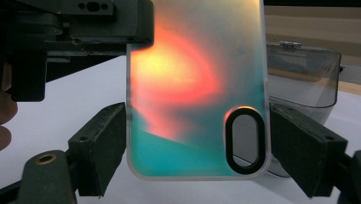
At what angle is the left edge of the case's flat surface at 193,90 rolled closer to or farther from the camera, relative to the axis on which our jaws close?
0 deg
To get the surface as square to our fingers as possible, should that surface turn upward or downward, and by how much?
Turn it 22 deg down
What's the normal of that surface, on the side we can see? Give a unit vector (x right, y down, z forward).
(0.00, -0.08, -1.00)
